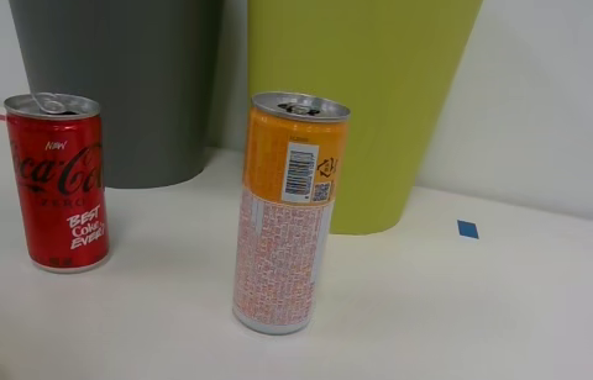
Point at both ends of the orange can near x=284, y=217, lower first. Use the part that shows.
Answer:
x=265, y=332 and x=303, y=94
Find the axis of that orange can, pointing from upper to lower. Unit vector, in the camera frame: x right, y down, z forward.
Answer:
[-0.15, 0.91, 0.38]
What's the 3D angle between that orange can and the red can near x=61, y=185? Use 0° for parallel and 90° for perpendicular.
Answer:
2°
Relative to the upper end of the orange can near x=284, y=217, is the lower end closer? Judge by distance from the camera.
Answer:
nope
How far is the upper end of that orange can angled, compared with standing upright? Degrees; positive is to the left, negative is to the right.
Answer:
-1
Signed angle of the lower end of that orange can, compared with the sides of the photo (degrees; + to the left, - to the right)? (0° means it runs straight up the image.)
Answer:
9
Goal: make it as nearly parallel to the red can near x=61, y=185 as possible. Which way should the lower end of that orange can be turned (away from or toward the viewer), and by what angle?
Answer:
turn it toward the viewer by 2°
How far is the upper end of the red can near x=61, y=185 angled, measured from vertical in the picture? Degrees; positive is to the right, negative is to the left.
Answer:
-5
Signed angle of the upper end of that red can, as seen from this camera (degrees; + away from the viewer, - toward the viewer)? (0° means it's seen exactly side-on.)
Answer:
-23
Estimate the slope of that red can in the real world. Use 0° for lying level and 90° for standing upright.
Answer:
88°
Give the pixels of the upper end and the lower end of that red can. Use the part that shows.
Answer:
x=54, y=93 and x=68, y=271
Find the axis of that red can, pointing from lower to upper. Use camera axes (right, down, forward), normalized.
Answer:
[0.17, -0.92, -0.34]
